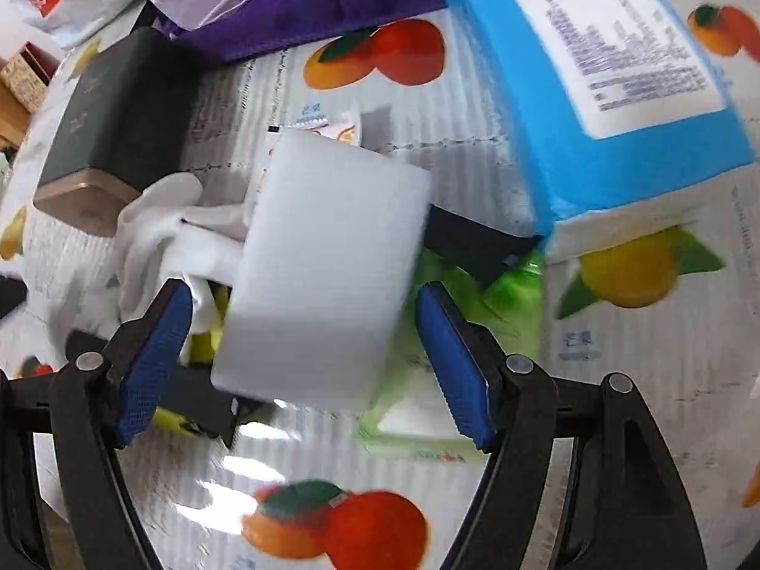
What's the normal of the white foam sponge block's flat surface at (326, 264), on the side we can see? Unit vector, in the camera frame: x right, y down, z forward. (0.25, 0.16, -0.95)
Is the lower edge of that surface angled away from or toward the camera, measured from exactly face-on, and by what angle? 6° away
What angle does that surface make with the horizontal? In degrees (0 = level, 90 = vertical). 35°
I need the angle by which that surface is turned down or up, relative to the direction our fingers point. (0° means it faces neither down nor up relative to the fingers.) 20° up
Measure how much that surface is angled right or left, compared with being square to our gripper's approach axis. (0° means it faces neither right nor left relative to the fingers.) 3° right
